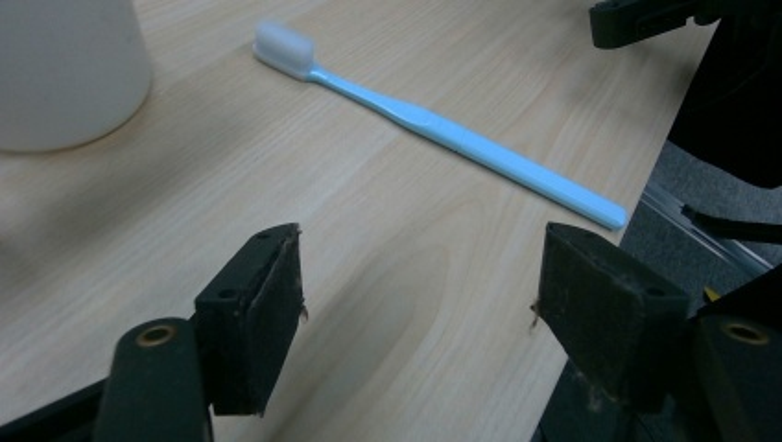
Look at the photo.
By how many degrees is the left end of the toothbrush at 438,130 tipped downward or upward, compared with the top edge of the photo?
26 degrees up
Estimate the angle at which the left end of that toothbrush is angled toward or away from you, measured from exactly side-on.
2 degrees toward
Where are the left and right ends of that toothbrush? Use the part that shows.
252,40 and 625,222
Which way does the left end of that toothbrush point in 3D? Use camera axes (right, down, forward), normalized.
x=-0.90, y=-0.43, z=-0.02
